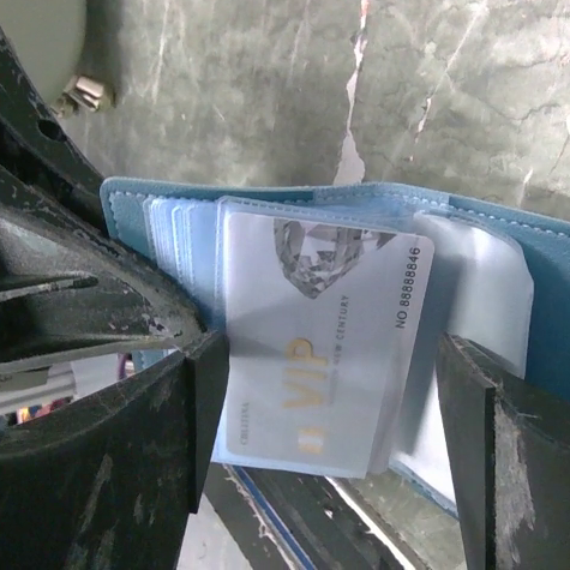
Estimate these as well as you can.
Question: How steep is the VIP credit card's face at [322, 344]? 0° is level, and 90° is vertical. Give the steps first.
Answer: Normal (right, down, forward): x=-0.20, y=0.45, z=-0.87
Up: x=-0.84, y=0.15, z=-0.52
Result: 47 deg

